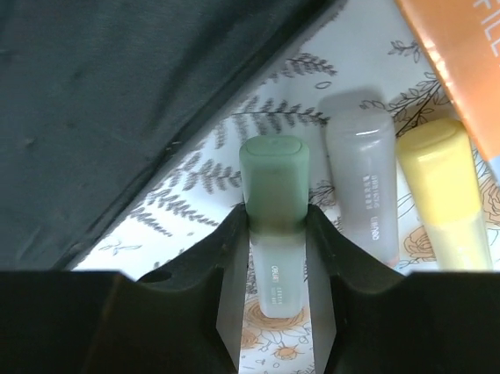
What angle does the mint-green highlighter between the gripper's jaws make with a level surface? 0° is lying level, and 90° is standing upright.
1 deg.
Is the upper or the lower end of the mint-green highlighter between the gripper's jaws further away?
The lower end.
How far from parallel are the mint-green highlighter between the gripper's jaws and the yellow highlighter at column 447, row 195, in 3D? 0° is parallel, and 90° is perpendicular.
26 deg.
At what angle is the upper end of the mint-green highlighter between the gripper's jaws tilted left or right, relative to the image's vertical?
Left by 2 deg.
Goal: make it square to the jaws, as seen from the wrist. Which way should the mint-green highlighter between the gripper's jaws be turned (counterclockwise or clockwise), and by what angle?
Turn it clockwise by 1 deg.
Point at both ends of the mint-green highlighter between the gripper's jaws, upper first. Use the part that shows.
column 275, row 135 and column 282, row 317
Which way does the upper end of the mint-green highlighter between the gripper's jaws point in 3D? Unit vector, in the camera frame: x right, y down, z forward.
x=-0.08, y=-0.76, z=-0.64
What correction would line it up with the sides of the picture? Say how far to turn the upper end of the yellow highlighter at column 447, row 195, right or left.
Turn it right by 16 deg.
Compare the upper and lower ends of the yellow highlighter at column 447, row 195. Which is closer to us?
The upper end.
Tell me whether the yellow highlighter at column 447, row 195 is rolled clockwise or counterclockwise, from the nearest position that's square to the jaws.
Counterclockwise.
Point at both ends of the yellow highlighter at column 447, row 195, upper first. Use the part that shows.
column 427, row 122 and column 469, row 272
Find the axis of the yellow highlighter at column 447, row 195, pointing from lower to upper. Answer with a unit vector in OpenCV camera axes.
x=-0.51, y=-0.65, z=-0.57
